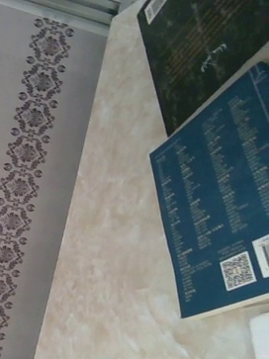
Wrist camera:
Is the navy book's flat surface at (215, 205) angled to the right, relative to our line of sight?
No.
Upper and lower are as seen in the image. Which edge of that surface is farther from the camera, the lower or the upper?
The upper edge.
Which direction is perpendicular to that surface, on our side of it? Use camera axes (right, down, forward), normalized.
[-0.80, -0.22, -0.56]
